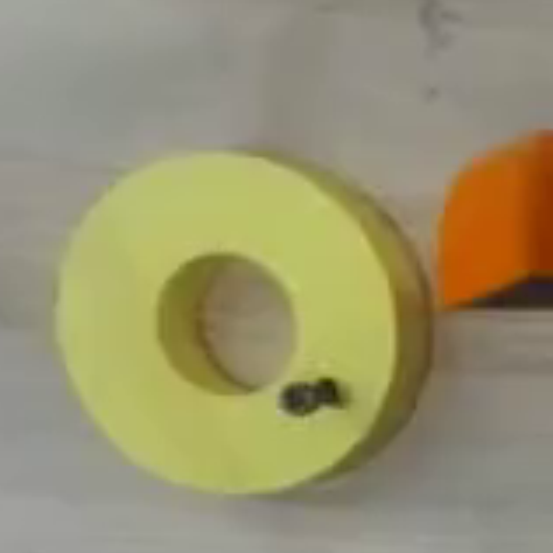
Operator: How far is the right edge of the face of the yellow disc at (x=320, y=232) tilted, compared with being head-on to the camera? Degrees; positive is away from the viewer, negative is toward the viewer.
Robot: -32
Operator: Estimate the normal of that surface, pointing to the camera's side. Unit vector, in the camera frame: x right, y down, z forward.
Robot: [-0.54, 0.01, -0.84]
